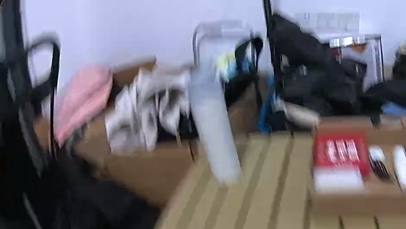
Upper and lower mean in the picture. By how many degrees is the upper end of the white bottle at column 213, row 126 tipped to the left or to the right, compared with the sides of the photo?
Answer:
14° to the left
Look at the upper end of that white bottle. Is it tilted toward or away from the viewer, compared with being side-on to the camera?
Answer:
toward the viewer
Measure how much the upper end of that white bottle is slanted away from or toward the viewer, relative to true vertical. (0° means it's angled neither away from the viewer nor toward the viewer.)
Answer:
1° toward the viewer
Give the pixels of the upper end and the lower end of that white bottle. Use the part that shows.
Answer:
column 201, row 68 and column 230, row 183
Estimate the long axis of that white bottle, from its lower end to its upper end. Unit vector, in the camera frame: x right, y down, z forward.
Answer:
[-0.26, -0.88, -0.40]
